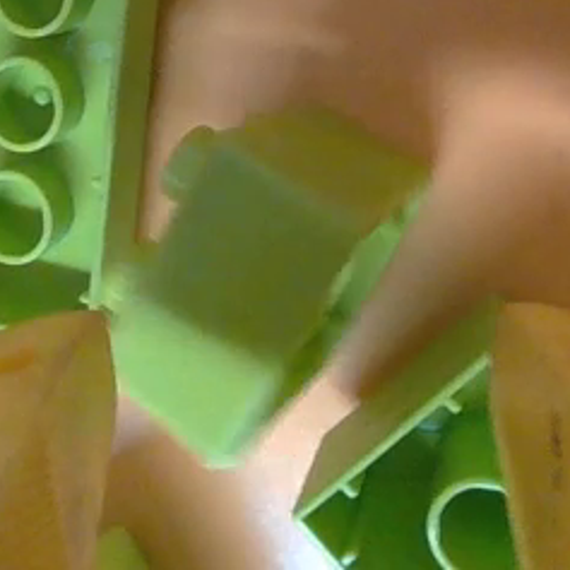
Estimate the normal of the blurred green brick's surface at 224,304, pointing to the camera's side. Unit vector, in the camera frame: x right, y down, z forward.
[-0.29, 0.16, -0.94]
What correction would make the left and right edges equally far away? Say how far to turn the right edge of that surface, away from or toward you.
Turn it 21° away from me.
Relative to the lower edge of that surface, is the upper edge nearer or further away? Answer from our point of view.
Nearer.
